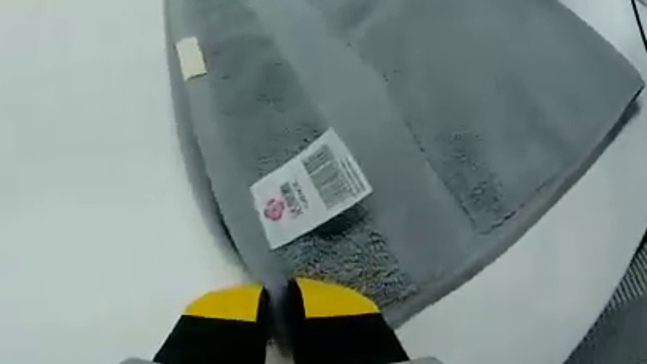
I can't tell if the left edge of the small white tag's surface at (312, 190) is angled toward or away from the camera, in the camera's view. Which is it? away
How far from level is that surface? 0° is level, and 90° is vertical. 27°
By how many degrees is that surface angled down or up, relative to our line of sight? 17° up
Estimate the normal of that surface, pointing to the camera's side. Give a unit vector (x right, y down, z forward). (-0.39, -0.28, -0.87)
